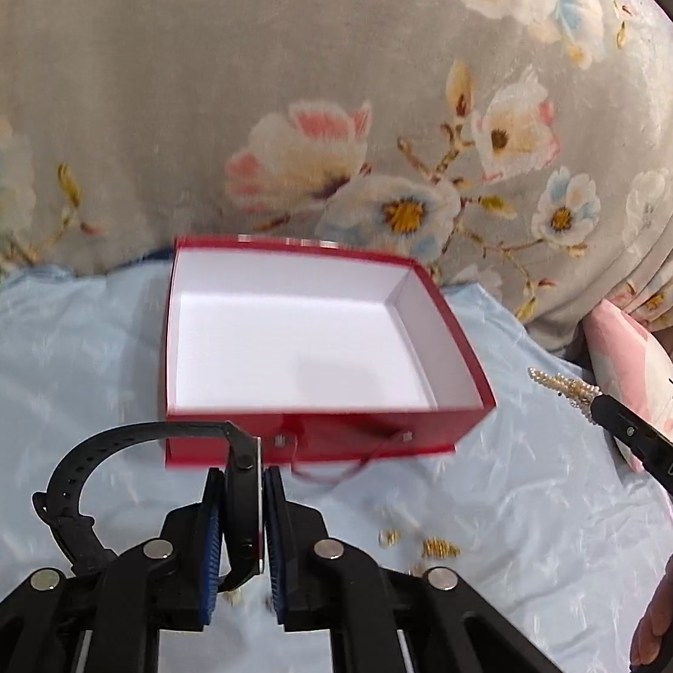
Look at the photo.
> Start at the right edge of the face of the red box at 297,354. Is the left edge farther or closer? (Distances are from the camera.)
Closer.
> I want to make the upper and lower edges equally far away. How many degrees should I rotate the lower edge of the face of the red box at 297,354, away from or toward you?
Turn it away from me by 42°.
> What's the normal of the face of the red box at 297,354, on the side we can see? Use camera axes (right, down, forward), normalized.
x=0.30, y=-0.68, z=-0.67
